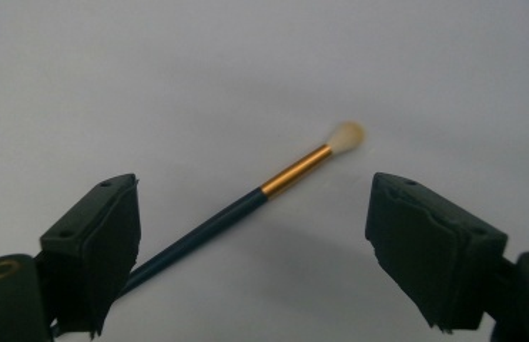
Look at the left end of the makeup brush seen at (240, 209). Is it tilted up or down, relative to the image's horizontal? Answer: down
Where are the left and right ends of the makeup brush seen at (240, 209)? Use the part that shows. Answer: (116, 291) and (362, 128)
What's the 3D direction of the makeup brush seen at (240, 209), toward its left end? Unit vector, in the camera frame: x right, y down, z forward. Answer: x=-0.82, y=0.54, z=-0.20
